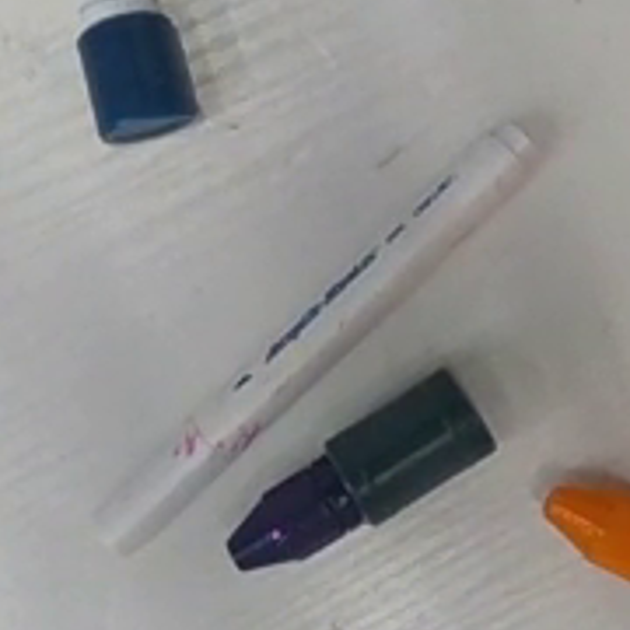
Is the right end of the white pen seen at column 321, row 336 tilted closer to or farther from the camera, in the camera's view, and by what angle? 3° closer to the camera.
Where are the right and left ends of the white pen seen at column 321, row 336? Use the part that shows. column 528, row 136 and column 107, row 542
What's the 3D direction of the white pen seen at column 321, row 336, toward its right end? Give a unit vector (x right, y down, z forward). x=0.72, y=-0.69, z=-0.04
